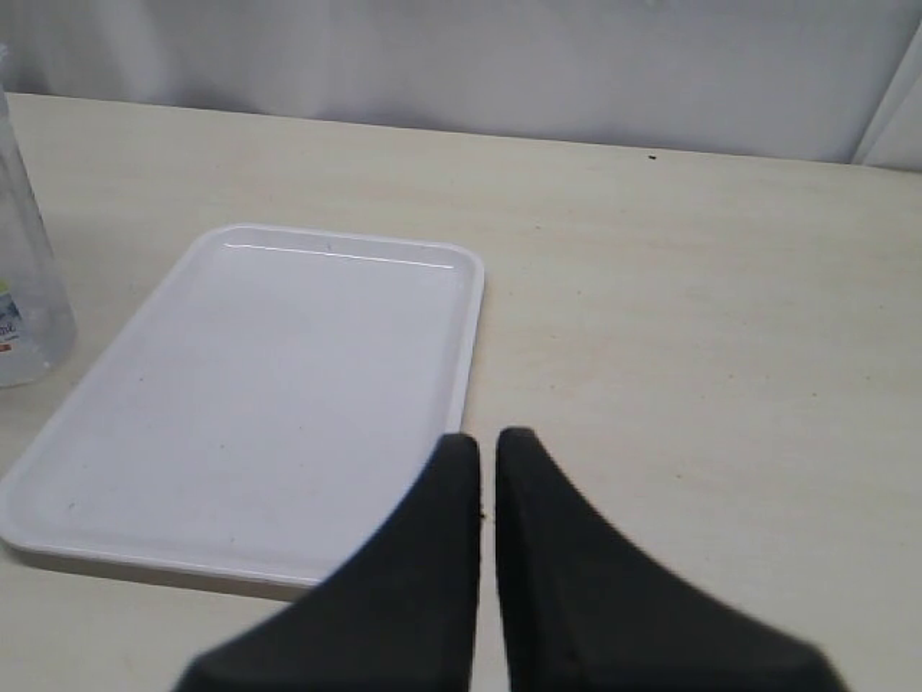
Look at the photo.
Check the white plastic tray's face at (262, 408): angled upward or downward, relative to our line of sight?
up

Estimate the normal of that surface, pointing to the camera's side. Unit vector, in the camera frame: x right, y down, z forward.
[0.05, -0.76, -0.64]

